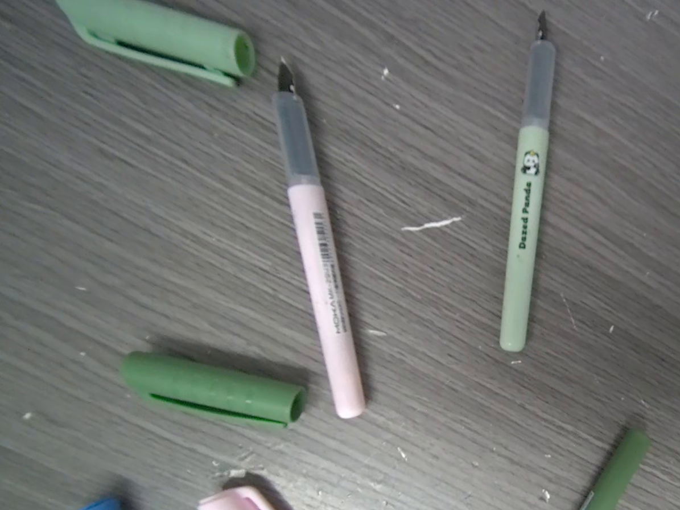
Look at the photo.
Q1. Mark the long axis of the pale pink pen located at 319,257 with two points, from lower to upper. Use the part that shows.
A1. 351,417 and 278,59

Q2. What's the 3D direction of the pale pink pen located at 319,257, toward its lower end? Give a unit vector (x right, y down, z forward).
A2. x=0.15, y=0.96, z=-0.22

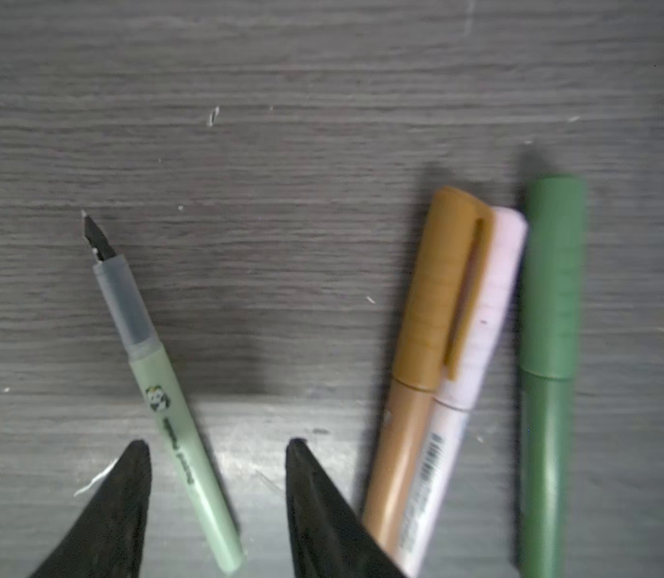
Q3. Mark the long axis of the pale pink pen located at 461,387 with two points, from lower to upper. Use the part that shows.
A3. 399,570 and 521,209

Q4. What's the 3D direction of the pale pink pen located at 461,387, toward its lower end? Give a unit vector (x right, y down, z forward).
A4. x=-0.26, y=0.96, z=0.11

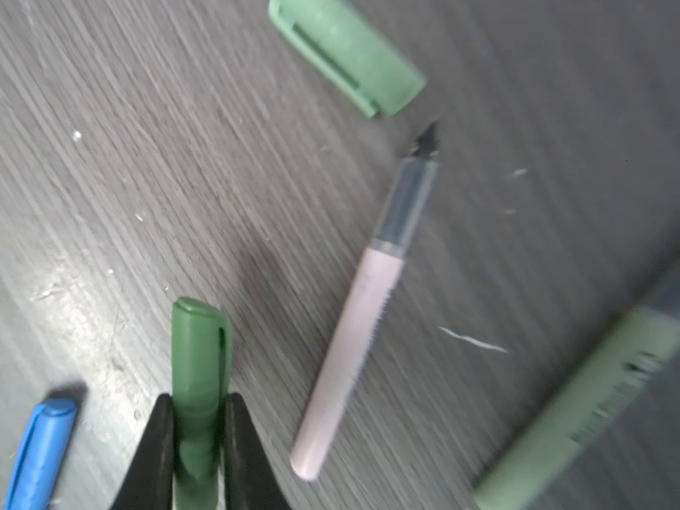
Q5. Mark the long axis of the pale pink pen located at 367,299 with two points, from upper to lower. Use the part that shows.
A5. 437,123 and 298,476

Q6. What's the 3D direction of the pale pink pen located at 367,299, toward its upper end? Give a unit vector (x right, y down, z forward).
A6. x=0.36, y=-0.93, z=0.00

